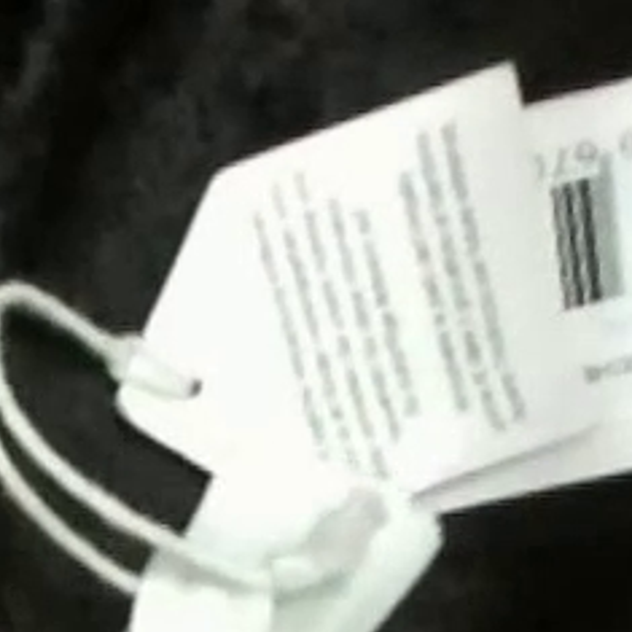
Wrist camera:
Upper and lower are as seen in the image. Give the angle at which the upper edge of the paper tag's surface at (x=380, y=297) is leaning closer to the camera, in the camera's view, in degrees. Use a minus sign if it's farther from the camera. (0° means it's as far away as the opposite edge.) 2
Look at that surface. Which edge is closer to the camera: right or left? Left
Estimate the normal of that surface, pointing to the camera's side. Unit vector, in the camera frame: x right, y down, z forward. (0.23, 0.04, -0.97)
